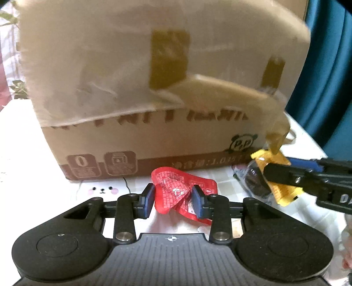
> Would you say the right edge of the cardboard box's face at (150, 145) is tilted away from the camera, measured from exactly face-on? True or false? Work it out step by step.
Normal (right, down, forward): x=0.24, y=0.71, z=-0.66
Result: true
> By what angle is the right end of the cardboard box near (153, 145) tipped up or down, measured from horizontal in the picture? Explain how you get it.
Ends: right (265, 136); left (43, 157)
Result: up by 5 degrees
